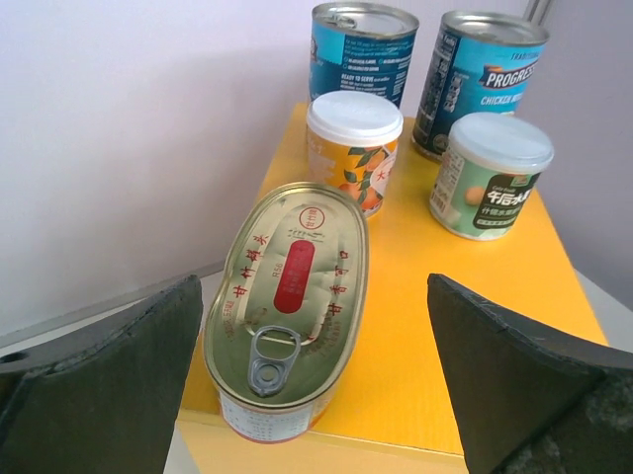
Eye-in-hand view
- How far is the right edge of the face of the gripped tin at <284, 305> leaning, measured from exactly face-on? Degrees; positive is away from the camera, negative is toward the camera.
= 2
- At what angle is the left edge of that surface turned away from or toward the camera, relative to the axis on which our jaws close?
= toward by 6°
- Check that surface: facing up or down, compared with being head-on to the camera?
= up
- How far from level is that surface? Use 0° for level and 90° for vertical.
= 1°
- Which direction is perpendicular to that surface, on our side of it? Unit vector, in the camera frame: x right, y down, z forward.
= [0.09, -0.72, -0.68]
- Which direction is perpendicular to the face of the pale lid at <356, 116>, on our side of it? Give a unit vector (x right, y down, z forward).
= [0.05, -0.70, -0.71]
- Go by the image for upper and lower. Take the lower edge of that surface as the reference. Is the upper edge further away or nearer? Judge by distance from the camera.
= further away
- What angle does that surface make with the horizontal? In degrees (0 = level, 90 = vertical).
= 2°
